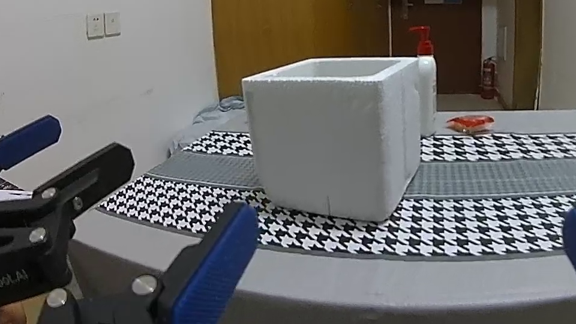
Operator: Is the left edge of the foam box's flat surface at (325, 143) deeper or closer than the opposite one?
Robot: deeper
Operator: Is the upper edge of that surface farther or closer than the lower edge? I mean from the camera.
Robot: closer
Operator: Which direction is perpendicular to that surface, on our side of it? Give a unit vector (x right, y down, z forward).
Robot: [-0.51, 0.38, -0.77]
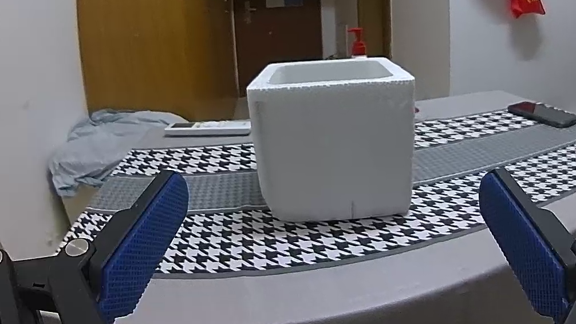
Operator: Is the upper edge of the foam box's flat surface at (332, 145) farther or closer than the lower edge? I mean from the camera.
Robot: closer
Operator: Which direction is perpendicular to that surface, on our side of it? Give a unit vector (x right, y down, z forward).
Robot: [-0.07, 0.41, -0.91]
